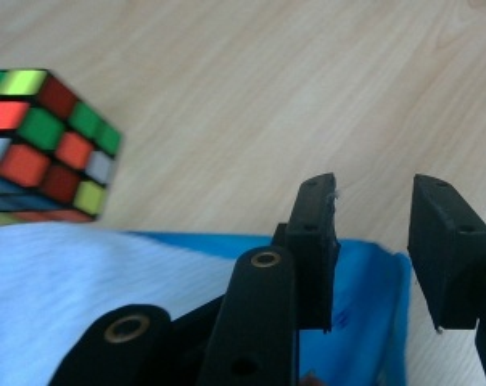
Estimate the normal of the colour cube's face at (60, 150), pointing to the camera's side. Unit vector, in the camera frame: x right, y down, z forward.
x=0.93, y=-0.02, z=-0.37
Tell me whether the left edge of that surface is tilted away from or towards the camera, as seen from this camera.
towards
